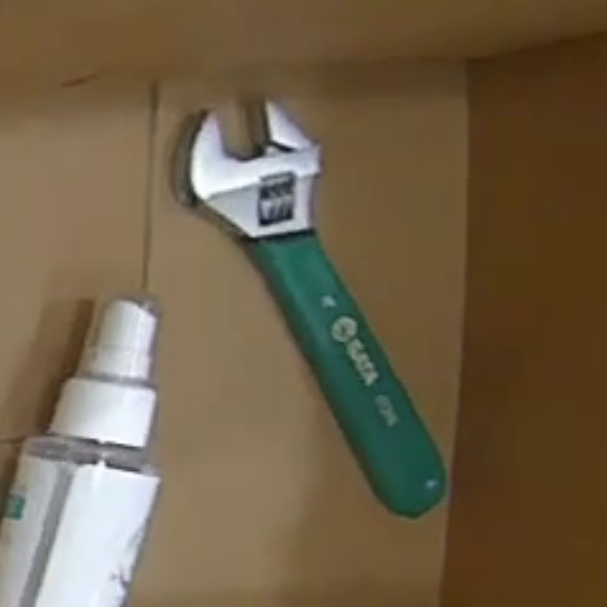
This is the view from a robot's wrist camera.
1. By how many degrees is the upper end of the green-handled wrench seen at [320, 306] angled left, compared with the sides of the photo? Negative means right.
27
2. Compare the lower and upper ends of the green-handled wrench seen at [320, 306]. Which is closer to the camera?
the upper end
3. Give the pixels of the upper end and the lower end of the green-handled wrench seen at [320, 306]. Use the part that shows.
[214, 108] and [424, 513]
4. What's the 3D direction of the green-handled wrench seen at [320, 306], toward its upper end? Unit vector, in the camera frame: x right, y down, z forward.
[-0.40, -0.84, -0.38]
